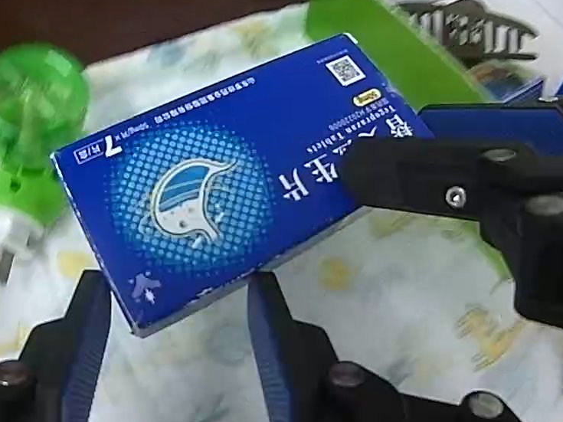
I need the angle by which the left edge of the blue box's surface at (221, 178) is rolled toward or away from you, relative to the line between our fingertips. 1 deg toward.
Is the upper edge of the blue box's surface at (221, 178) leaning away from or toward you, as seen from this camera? Away.
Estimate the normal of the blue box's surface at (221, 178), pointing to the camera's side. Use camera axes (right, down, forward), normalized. x=0.21, y=-0.35, z=-0.91
